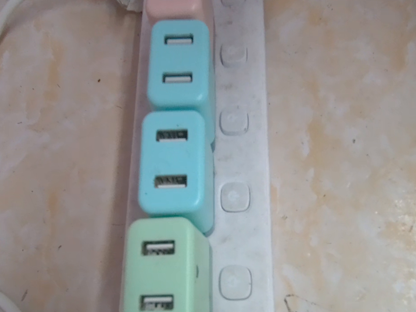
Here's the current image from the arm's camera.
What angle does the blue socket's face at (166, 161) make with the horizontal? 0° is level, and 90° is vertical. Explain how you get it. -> Normal (right, down, forward): [-0.08, -0.43, -0.90]
Up: [-0.17, -0.45, -0.88]
Result: 5°
